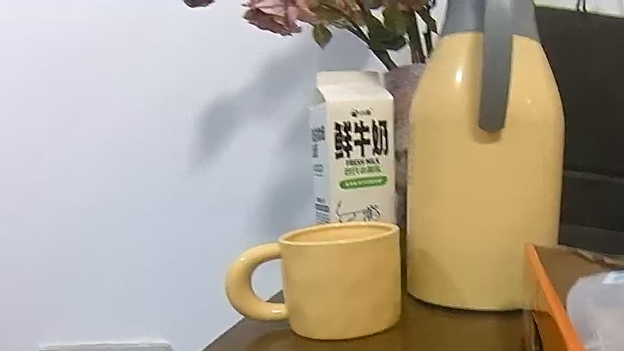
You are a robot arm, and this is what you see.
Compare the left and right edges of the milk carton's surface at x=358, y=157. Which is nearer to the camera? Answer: The left edge.
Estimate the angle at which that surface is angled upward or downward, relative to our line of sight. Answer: Upward by 2°.
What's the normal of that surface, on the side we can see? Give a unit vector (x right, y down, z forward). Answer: (0.20, -0.01, -0.98)
